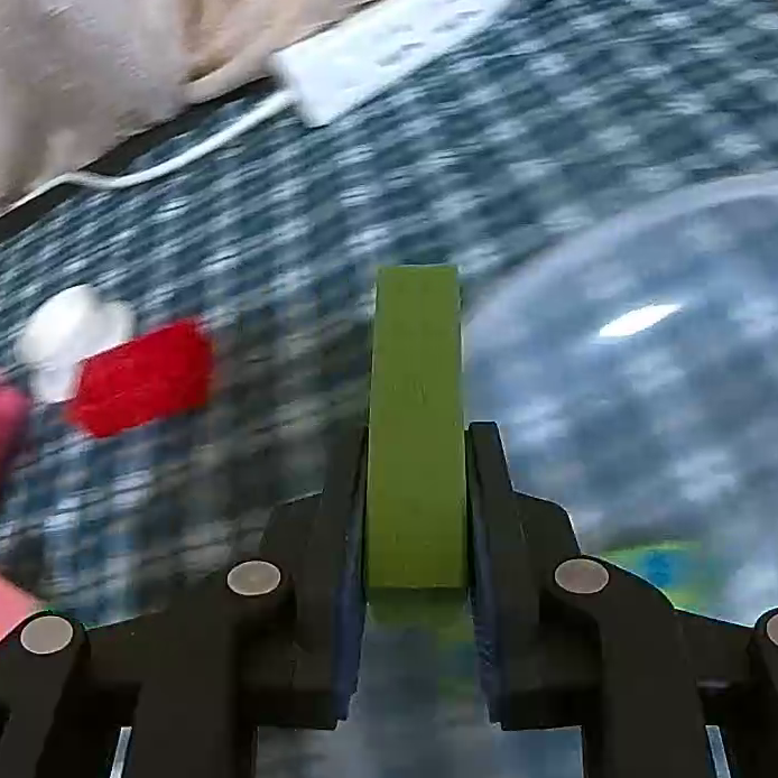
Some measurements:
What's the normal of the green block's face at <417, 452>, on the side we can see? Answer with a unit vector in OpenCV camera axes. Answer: [-0.09, -0.51, -0.86]
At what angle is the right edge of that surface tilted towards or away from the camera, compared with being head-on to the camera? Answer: 3° towards
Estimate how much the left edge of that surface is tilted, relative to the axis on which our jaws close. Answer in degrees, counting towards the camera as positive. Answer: -3
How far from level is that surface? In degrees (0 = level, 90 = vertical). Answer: 19°
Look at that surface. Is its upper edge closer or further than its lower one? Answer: Further
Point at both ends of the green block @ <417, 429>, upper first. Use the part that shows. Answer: <419, 265> and <415, 592>
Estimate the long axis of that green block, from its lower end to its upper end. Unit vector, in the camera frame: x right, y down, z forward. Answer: [0.04, -0.86, 0.50]
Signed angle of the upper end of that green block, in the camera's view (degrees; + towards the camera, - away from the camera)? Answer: -29
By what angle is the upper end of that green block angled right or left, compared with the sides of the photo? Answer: 1° right
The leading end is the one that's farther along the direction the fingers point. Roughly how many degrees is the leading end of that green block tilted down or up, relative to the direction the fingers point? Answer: 35° up
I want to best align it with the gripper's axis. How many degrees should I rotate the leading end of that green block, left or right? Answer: 0°
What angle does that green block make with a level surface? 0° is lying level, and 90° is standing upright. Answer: 6°
